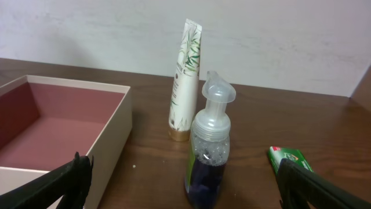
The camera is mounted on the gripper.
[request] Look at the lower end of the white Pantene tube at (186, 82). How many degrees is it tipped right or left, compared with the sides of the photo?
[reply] Left by 7°
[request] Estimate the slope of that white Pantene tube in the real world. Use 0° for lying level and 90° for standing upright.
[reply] 87°
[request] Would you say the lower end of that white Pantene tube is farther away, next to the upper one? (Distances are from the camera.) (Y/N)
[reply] Y
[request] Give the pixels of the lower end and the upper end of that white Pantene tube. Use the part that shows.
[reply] (178, 141) and (193, 20)
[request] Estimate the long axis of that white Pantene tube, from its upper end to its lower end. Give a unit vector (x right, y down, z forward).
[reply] (-0.12, 0.88, 0.47)
